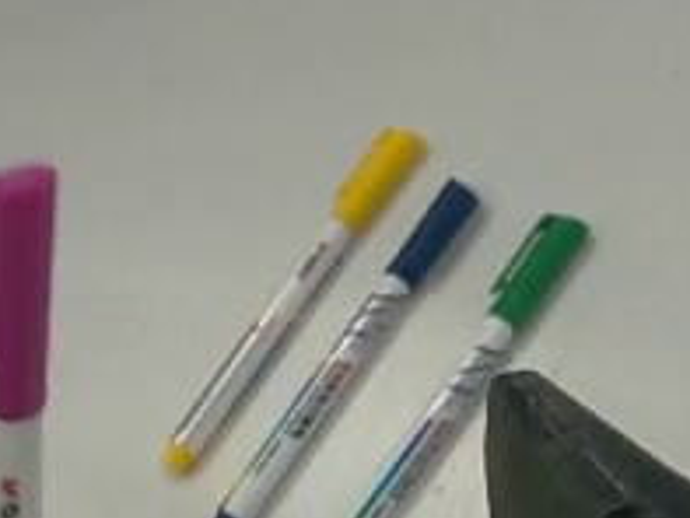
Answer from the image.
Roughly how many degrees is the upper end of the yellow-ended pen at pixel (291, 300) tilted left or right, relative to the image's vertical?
35 degrees right

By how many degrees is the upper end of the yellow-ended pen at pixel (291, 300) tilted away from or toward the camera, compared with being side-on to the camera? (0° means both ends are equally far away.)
14 degrees away

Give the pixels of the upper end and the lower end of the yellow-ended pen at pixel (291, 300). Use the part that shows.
(411, 131) and (170, 469)

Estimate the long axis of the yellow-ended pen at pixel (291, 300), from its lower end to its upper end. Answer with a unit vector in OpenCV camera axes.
[0.55, -0.79, 0.28]

